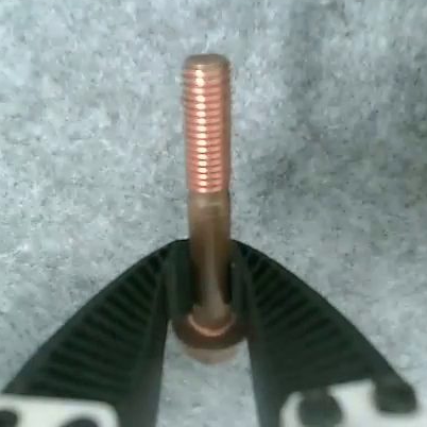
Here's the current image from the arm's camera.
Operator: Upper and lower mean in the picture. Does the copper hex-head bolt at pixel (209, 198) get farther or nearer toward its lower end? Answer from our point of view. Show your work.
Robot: Ends: lower (212, 348); upper (206, 54)
Axis, upper to lower (right, down, forward): (0.02, 0.90, 0.44)
Result: Farther.
